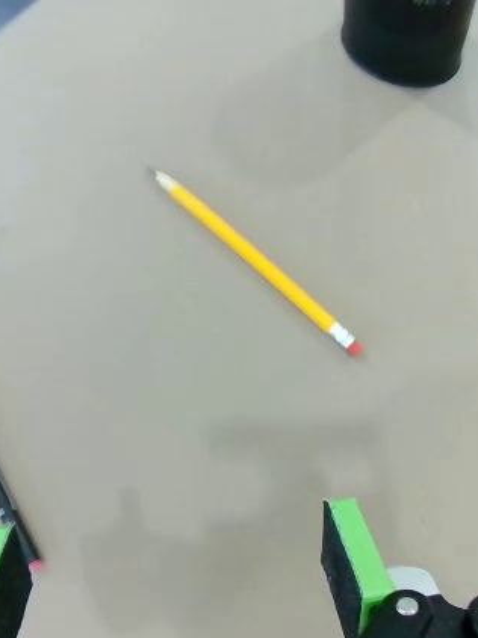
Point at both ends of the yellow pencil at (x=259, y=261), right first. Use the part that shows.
(x=359, y=354) and (x=154, y=173)
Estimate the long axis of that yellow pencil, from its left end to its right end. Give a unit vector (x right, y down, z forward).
[0.70, 0.66, -0.26]
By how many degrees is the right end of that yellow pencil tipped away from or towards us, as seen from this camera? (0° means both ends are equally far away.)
Towards by 19°.
